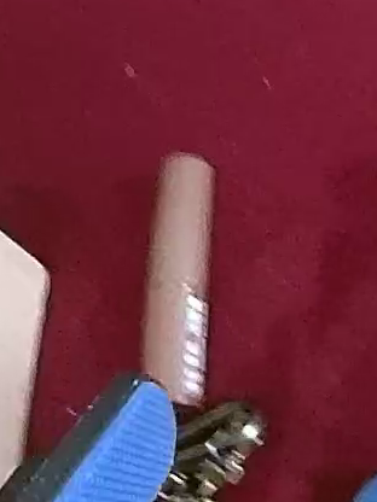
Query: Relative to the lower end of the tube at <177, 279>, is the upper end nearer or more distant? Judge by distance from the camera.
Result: More distant.
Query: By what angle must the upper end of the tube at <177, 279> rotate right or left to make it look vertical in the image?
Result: Turn it 4 deg left.
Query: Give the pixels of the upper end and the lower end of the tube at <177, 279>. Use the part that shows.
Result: <190, 155> and <171, 404>
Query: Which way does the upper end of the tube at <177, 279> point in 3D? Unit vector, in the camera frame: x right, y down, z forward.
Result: x=0.09, y=-0.94, z=0.34
